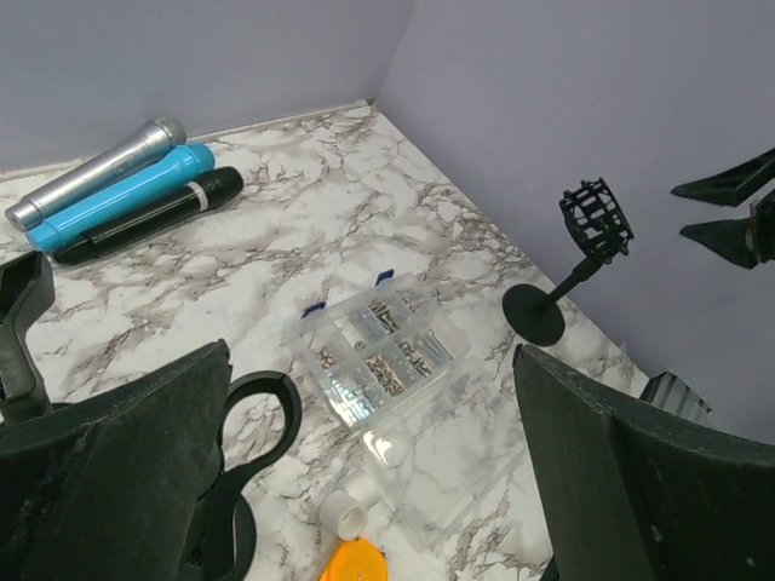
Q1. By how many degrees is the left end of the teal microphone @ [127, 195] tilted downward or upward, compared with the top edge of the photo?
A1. 27° down

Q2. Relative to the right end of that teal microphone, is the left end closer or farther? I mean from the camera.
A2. closer

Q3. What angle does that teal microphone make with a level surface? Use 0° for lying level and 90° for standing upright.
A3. 4°

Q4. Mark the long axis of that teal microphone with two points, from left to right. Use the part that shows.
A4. [31, 243] and [211, 152]

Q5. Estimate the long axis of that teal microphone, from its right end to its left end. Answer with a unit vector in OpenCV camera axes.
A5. x=-0.52, y=0.57, z=-0.64

